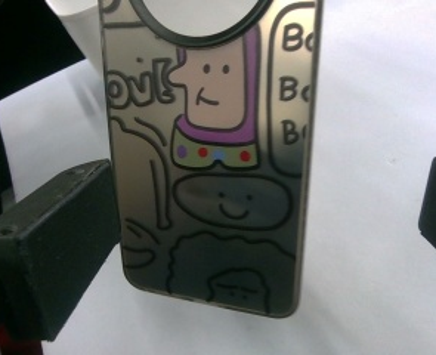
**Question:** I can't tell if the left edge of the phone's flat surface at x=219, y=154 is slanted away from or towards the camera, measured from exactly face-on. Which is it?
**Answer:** away from the camera

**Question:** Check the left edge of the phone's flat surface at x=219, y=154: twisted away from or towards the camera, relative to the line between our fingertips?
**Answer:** away from the camera

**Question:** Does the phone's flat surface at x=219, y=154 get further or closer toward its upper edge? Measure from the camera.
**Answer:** closer

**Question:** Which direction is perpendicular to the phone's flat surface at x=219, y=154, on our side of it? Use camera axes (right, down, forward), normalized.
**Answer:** x=-0.34, y=0.22, z=-0.91

